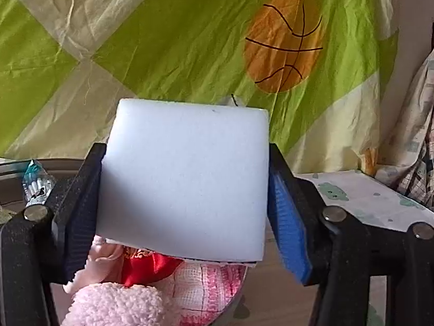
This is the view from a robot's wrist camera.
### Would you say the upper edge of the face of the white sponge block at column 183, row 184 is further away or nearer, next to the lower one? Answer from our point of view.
Further away.

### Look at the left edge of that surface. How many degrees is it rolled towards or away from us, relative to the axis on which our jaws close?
6 deg away.

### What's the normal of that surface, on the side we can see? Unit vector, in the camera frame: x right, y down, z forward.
(0.00, -0.28, -0.96)

